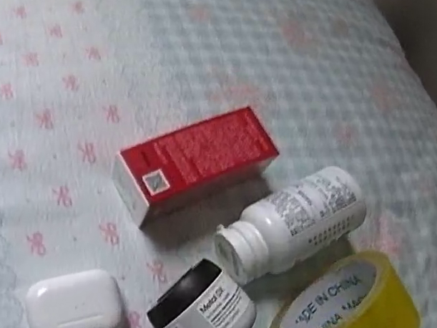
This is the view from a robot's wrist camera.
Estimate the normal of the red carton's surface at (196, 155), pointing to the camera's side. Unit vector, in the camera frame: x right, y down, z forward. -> [0.31, -0.42, -0.85]
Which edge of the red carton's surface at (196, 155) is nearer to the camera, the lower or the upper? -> Lower
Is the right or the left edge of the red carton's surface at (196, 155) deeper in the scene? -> Right
